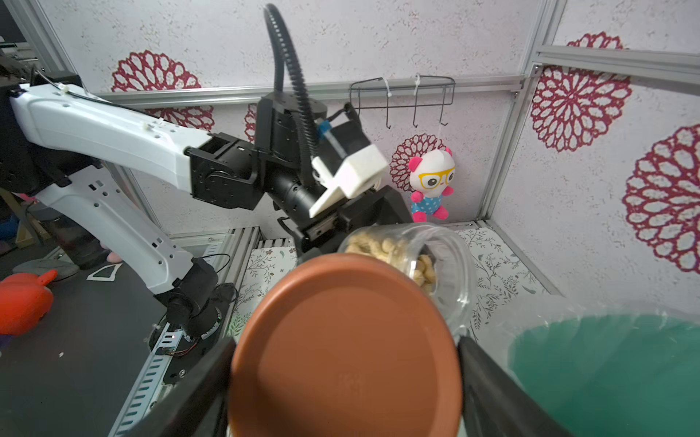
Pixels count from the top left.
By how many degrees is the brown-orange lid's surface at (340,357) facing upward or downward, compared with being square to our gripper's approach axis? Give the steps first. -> Normal (right, down, forward): [0.05, 0.02, -1.00]
Fingers: [0.00, -0.46, 0.89]
Result: Up by 26°
